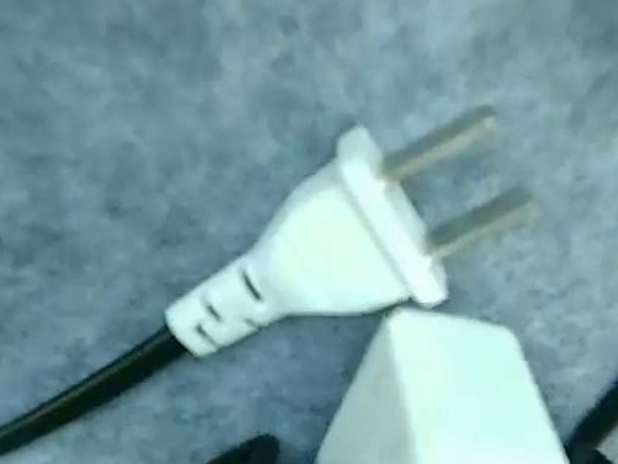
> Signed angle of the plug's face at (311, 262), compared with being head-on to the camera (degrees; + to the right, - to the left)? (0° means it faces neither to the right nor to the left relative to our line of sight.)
-5
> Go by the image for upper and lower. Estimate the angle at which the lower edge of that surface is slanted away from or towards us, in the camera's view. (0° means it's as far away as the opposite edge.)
33 degrees away
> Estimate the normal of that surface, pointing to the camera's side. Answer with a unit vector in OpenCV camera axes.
x=-0.08, y=0.50, z=-0.86
